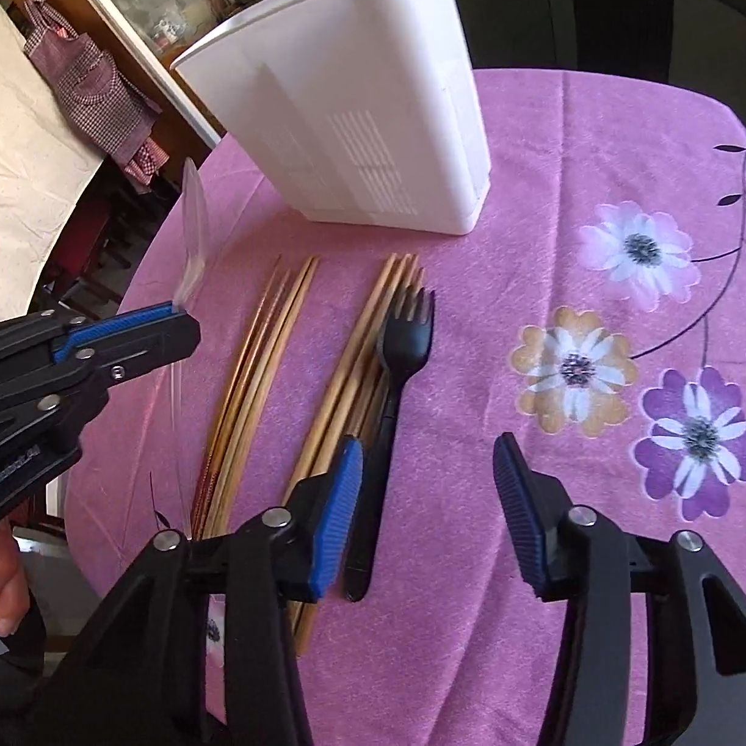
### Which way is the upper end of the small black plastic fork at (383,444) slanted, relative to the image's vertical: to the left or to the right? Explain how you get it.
Ends: upper (418,287); lower (351,601)
Result: right

